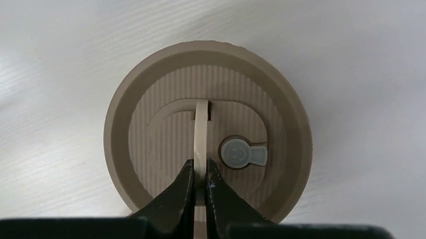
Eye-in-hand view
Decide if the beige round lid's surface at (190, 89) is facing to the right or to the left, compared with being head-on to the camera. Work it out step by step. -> Normal (right, down, forward): [-0.14, 0.08, -0.99]
Result: left
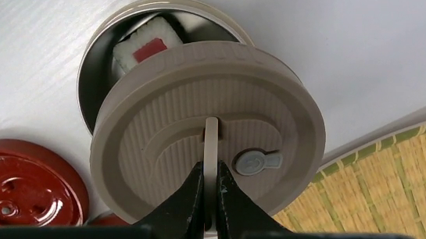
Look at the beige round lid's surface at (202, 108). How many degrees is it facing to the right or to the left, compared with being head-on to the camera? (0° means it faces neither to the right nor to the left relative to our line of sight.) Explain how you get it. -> Normal (right, down, forward): [0.07, 0.52, -0.85]
Result: 3° right
